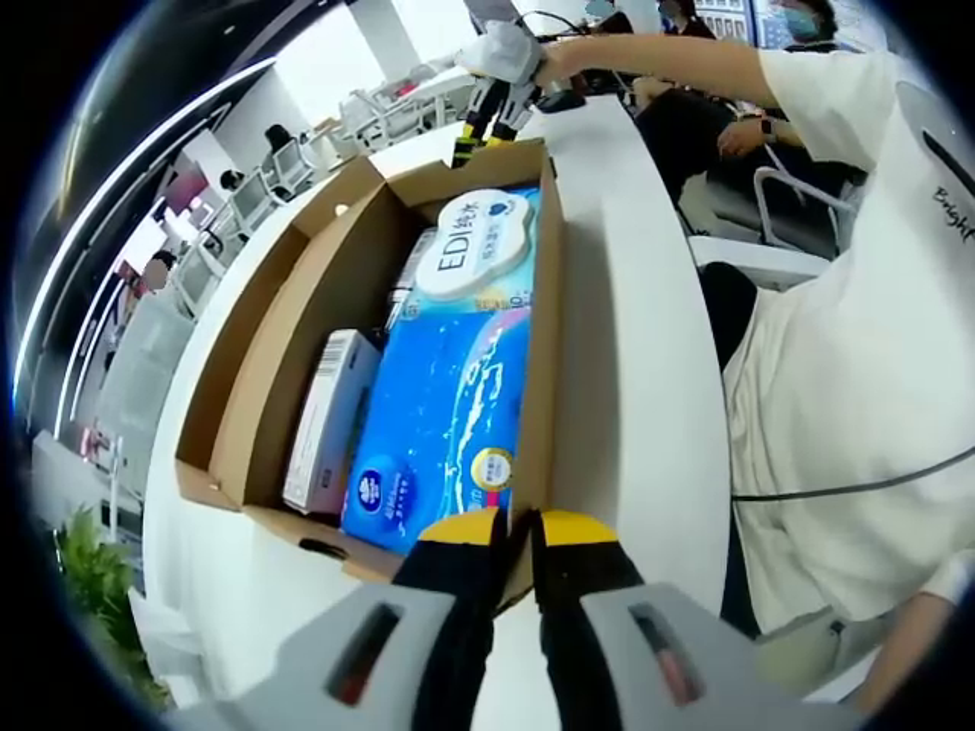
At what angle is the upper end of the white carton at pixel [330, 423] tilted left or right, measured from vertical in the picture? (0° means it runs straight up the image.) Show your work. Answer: Ends: upper [359, 332]; lower [312, 516]
Result: right by 14°
